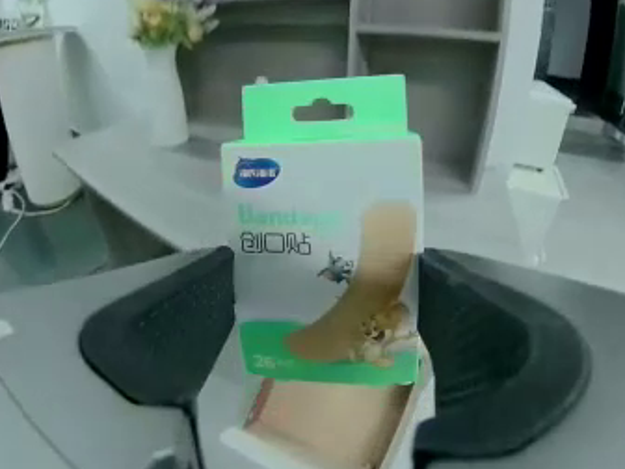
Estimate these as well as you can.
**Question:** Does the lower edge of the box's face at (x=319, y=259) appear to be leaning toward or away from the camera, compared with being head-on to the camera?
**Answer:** Away

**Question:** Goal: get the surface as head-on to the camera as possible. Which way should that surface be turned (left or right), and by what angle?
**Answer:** Turn it right by 9°

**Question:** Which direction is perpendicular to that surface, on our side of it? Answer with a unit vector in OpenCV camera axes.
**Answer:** x=-0.16, y=0.35, z=-0.92

